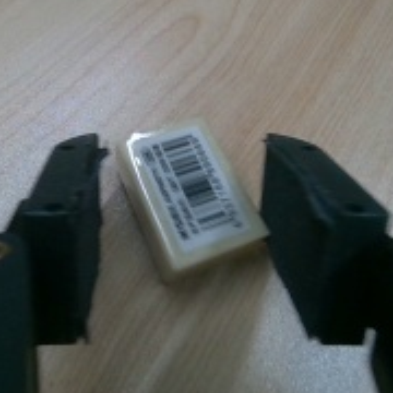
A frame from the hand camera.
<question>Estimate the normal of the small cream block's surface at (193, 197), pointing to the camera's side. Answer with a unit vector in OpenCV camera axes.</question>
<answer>(0.18, -0.35, -0.92)</answer>
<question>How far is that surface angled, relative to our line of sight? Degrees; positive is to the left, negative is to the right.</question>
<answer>-11</answer>
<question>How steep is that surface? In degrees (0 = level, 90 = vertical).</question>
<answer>3 deg</answer>
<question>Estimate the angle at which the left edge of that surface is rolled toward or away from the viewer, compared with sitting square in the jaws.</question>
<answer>Toward the viewer by 4 deg</answer>
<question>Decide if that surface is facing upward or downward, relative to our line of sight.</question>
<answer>Upward</answer>
